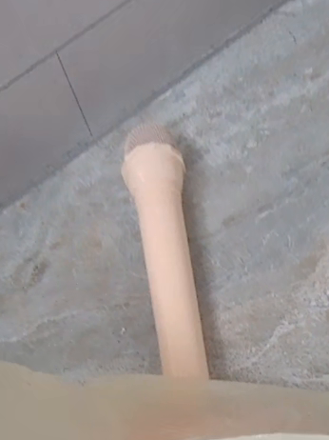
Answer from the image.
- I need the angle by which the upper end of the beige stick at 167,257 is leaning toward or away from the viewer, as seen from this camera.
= Away from the viewer by 31 deg.
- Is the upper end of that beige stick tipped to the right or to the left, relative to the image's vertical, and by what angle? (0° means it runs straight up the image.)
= To the left by 9 deg.
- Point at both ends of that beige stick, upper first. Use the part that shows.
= 146,124 and 187,381
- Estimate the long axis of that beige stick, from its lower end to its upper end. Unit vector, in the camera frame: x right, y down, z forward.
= x=-0.14, y=-0.83, z=0.54
